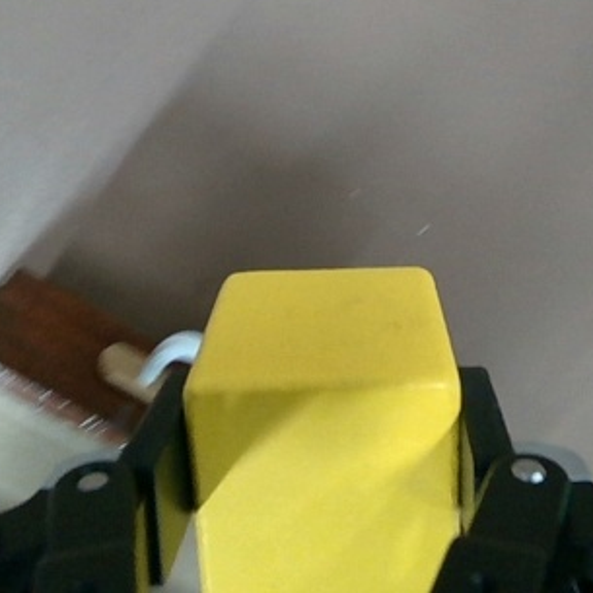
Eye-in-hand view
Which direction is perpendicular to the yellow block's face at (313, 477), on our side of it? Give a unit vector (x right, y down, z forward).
(-0.10, 0.41, -0.91)

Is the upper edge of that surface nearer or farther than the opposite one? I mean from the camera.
nearer

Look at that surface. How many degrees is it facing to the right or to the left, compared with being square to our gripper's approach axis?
1° to the left

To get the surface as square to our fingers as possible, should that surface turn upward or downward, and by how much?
turn it 5° upward

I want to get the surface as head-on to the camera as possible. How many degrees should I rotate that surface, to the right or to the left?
turn it 5° to the right

